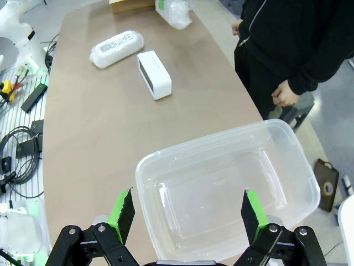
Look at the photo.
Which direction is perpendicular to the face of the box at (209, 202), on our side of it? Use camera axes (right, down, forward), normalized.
(0.01, -0.44, -0.90)
